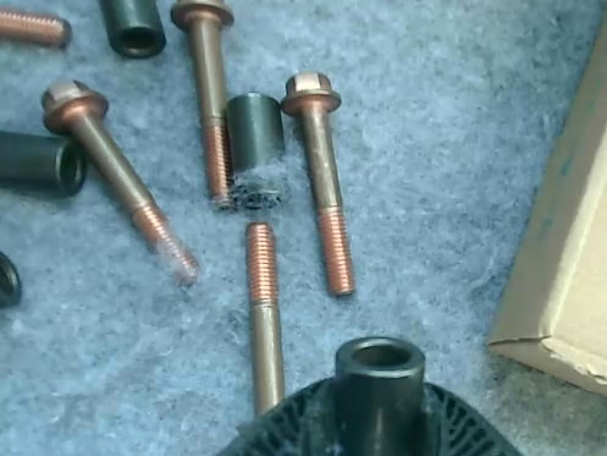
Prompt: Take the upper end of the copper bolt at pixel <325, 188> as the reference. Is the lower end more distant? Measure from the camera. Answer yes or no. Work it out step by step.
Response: Ends: lower <343, 295>; upper <306, 72>
Axis, upper to lower (right, down, forward): x=0.15, y=0.97, z=-0.19
Result: No.

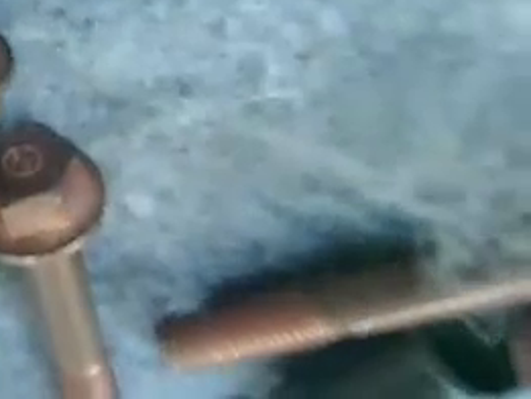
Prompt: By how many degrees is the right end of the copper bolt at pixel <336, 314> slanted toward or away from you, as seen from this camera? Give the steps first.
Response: Ends: right <530, 276>; left <159, 344>
Axis, left to right (right, down, forward): x=0.91, y=-0.28, z=-0.32
Result: 17° toward.

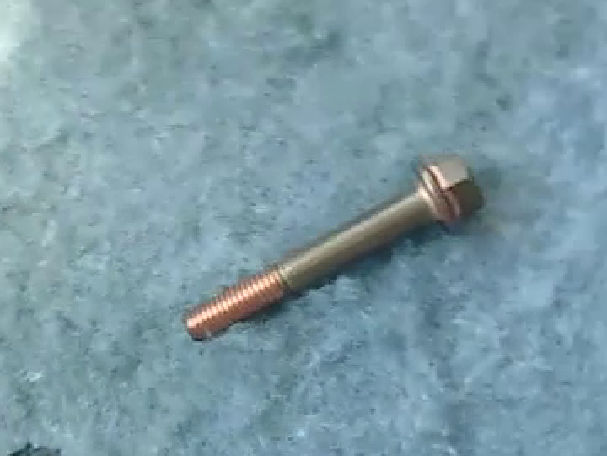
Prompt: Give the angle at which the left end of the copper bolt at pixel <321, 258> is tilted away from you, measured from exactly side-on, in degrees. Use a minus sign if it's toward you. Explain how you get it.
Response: Ends: left <187, 329>; right <474, 177>
Axis, right to left (right, down, forward): x=-0.87, y=0.48, z=0.13
Result: 7

